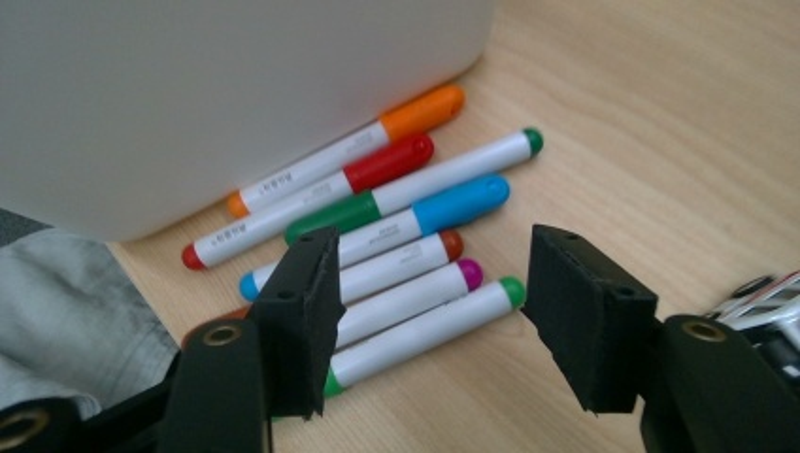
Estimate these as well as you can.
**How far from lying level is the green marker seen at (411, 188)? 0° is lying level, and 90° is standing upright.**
1 degree

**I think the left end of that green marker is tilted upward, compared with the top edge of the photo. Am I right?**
no

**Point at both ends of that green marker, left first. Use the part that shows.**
(285, 237) and (542, 138)

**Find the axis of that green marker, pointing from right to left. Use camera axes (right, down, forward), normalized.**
[-0.93, 0.36, -0.07]

